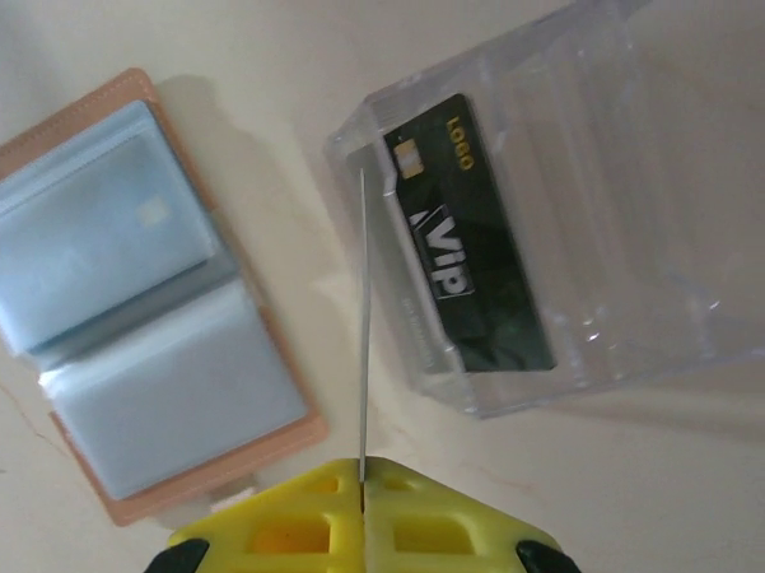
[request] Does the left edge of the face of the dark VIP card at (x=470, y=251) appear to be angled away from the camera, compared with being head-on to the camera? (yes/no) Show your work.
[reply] Normal (right, down, forward): [-0.58, 0.28, -0.76]
Result: Yes.
